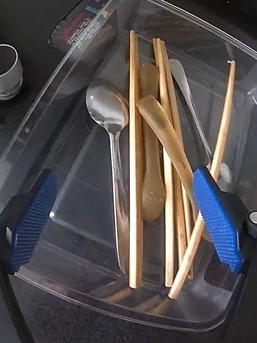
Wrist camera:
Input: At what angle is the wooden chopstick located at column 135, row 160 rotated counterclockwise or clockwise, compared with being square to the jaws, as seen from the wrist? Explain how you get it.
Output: Ends: upper column 132, row 30; lower column 135, row 288
Axis, lower to upper (right, down, forward): (-0.01, -0.99, 0.13)
Fingers: (-0.04, -0.48, 0.88)
Result: 0°
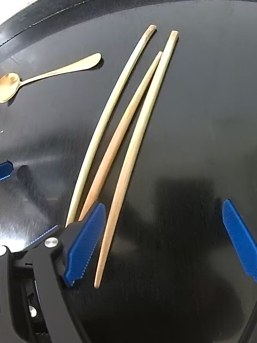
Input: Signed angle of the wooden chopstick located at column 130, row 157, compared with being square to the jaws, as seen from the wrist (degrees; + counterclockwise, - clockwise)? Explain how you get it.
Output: Ends: upper column 176, row 30; lower column 95, row 287
Axis, lower to upper (right, down, forward): (0.29, -0.95, 0.06)
Fingers: (0.17, -0.32, 0.93)
Result: -17
